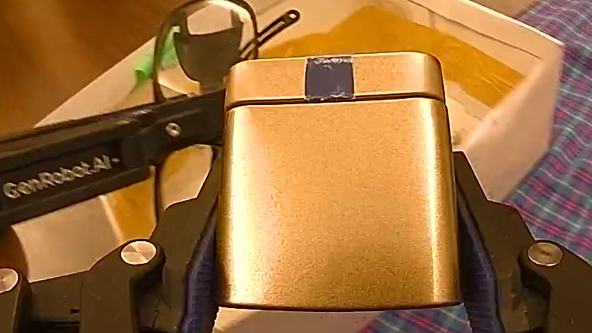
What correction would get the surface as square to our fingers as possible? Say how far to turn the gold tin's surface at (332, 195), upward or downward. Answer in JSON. {"turn": "down", "degrees": 42}
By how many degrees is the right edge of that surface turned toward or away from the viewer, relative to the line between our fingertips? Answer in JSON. {"direction": "toward", "degrees": 6}
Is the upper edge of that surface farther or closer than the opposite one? Farther
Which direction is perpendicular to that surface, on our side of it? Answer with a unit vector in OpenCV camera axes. x=-0.19, y=-0.20, z=-0.96
